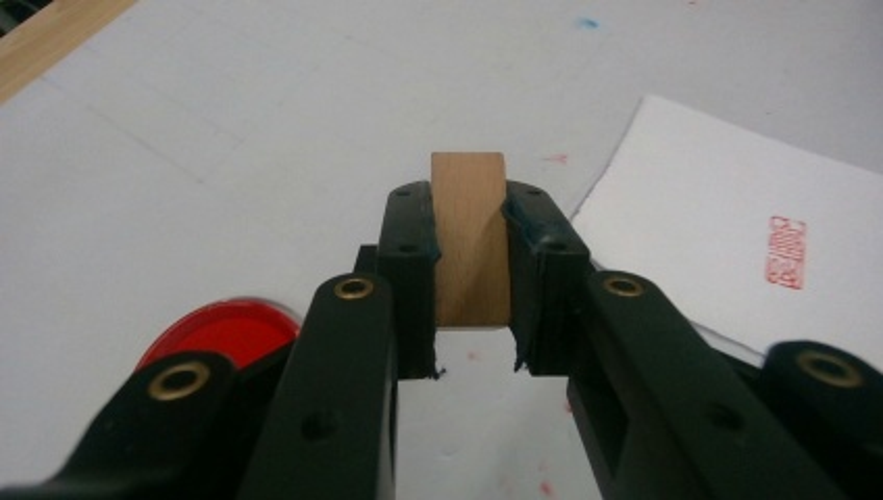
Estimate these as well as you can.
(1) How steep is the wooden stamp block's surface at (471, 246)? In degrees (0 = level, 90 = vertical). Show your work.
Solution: Normal (right, down, forward): [0.04, -0.15, -0.99]
Up: [-0.10, -0.42, -0.90]
Result: 18 degrees
